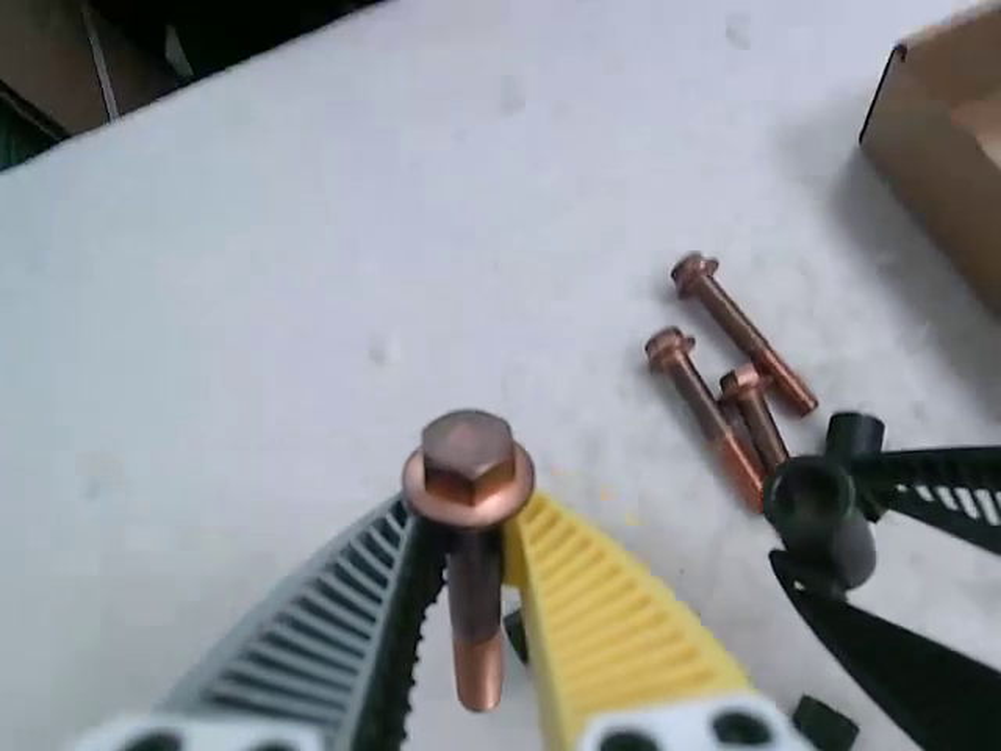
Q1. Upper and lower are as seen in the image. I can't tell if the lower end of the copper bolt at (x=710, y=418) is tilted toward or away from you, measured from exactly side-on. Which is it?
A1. toward

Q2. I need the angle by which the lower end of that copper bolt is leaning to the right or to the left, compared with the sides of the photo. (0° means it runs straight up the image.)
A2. right by 31°

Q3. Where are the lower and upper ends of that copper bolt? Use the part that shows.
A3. (x=766, y=509) and (x=658, y=332)

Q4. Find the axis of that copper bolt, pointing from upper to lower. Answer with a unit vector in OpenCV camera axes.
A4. [0.35, 0.79, -0.50]

